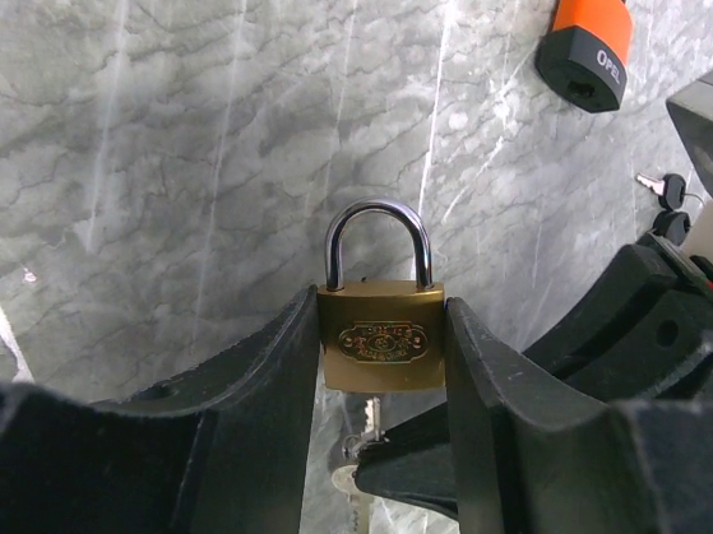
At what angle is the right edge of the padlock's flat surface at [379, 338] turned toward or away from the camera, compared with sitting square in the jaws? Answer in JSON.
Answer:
{"direction": "none", "degrees": 0}
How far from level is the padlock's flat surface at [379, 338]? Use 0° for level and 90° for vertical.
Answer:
40°
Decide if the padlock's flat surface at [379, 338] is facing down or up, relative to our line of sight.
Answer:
Down
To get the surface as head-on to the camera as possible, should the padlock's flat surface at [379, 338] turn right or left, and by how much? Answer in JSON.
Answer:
{"turn": "right", "degrees": 4}
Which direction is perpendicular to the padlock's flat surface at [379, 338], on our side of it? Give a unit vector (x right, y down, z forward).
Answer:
(-0.11, 0.39, -0.92)
